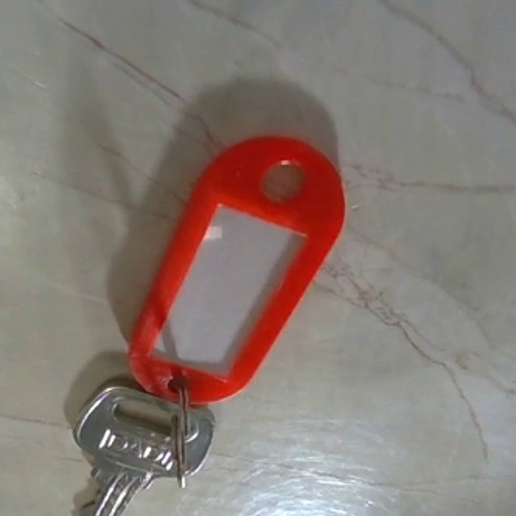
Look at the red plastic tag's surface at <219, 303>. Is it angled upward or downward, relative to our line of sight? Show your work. Normal (right, down, forward): (0.13, 0.50, -0.85)
Result: Down.
